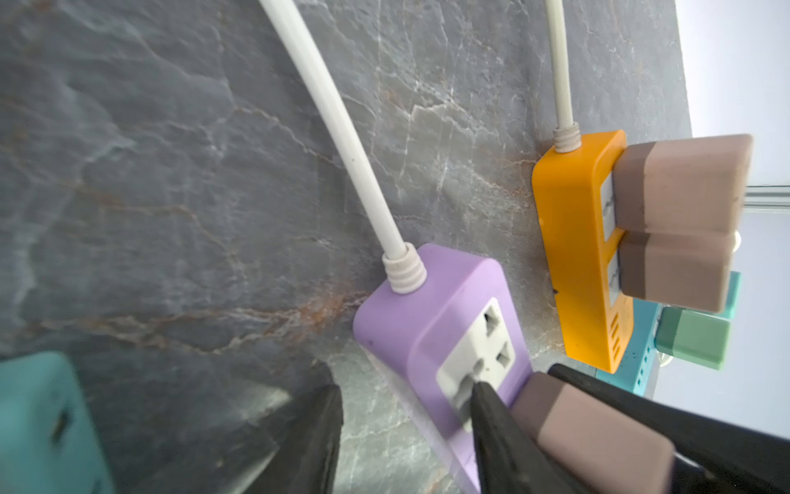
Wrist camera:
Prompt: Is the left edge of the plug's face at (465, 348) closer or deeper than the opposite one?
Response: closer

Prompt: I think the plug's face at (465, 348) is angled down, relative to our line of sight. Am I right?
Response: yes

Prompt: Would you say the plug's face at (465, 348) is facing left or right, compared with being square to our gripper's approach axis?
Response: right

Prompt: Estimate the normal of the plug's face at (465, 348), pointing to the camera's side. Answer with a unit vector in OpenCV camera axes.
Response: (0.59, 0.13, -0.80)

